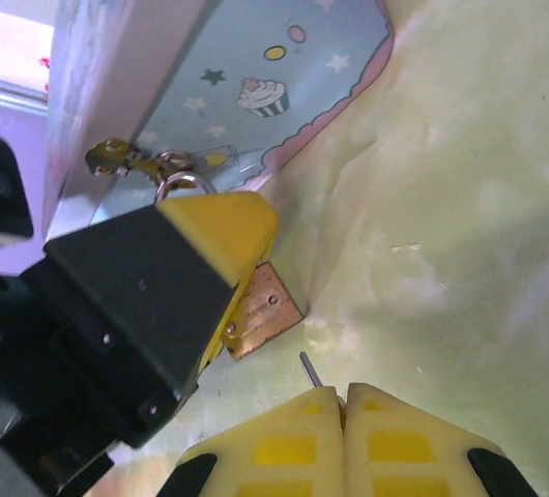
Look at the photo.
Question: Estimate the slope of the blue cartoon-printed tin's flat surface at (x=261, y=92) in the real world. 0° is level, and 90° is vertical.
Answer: 89 deg

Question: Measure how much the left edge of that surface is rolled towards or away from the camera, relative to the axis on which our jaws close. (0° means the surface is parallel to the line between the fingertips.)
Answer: 10 deg towards the camera

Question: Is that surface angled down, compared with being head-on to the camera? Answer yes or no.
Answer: yes

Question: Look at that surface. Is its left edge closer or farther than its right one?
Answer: closer

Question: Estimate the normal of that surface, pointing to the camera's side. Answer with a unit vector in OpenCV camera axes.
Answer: (0.15, 0.94, -0.32)

